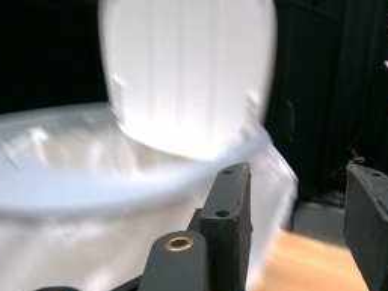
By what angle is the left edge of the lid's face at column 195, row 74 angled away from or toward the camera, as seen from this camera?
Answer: 39 deg away from the camera.
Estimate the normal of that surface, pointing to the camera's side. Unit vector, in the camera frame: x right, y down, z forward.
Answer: x=-0.63, y=0.19, z=-0.75
